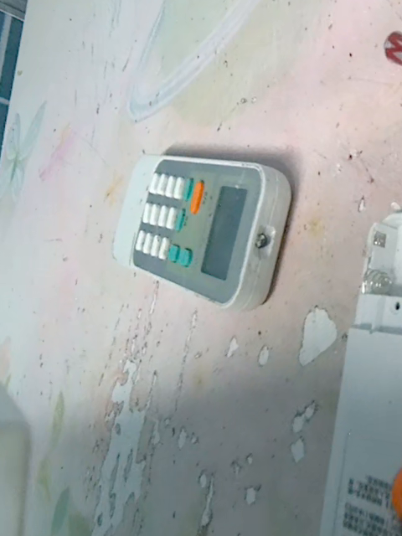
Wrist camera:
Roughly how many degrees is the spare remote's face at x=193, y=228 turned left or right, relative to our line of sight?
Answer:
64 degrees left.
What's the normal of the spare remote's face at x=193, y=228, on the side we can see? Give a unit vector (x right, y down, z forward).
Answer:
(-0.87, -0.18, -0.45)
